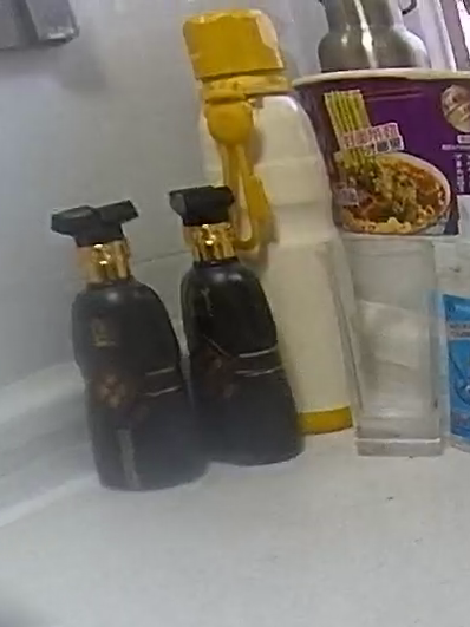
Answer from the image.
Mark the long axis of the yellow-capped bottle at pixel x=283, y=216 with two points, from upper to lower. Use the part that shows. x=206, y=13 and x=341, y=429
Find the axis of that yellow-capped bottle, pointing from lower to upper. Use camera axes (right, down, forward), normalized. [-0.25, -0.96, -0.15]
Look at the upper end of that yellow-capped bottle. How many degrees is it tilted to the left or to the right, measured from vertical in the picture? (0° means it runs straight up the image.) Left by 18°
